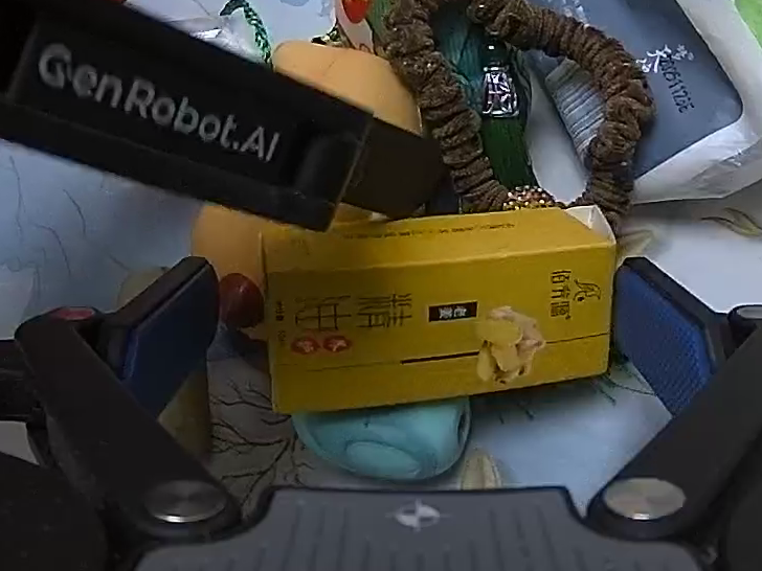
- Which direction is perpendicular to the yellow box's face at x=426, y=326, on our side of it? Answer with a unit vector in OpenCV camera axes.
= [0.09, 0.38, -0.92]
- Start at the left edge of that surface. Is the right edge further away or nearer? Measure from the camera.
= Further away
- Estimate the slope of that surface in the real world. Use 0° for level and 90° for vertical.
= 53°
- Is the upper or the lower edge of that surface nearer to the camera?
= The upper edge
